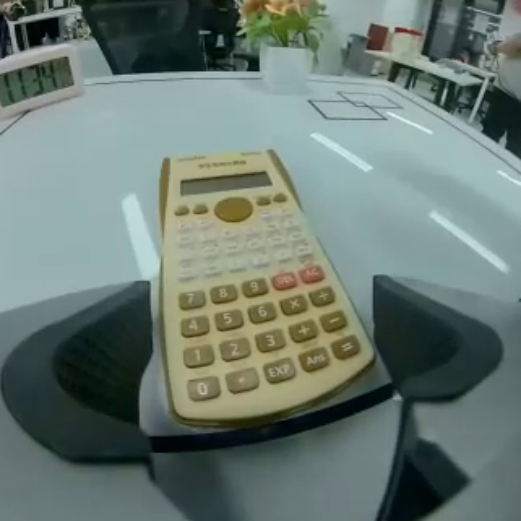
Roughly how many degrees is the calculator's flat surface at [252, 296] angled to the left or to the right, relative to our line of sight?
1° to the right

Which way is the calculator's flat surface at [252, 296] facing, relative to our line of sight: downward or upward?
upward

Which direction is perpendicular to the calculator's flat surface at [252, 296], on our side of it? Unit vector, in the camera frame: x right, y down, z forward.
(0.03, -0.55, -0.83)

